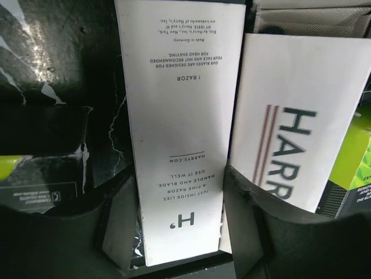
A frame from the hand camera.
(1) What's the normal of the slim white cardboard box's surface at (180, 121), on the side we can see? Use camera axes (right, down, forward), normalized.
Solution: x=0.28, y=0.44, z=-0.86
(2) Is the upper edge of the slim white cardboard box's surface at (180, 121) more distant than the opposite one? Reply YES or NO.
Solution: NO
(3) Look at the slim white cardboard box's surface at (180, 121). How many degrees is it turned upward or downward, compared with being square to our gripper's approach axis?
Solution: upward by 22 degrees
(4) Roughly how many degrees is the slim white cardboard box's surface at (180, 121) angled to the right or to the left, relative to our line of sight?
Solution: to the right by 16 degrees
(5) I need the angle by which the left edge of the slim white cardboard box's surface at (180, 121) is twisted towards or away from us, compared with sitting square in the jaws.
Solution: towards us by 17 degrees
